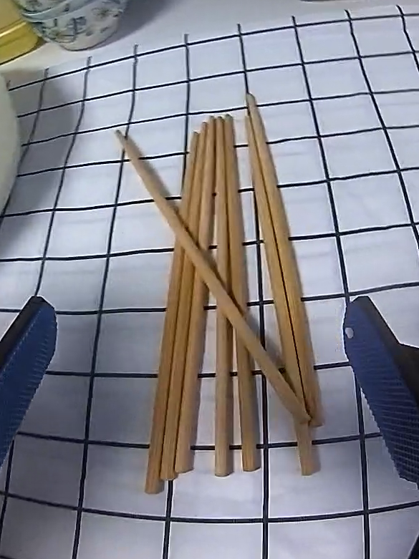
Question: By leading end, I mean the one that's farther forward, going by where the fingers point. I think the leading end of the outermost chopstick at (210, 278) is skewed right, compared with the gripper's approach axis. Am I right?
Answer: no

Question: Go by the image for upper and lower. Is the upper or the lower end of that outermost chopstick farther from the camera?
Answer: the upper end

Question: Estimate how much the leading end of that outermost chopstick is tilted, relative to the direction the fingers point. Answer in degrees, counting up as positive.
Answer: 32

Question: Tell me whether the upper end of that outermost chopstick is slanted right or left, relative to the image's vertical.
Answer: left

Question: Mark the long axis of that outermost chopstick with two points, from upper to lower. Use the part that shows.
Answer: (118, 130) and (305, 423)

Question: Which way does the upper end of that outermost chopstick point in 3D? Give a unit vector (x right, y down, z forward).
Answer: x=-0.47, y=-0.75, z=0.47

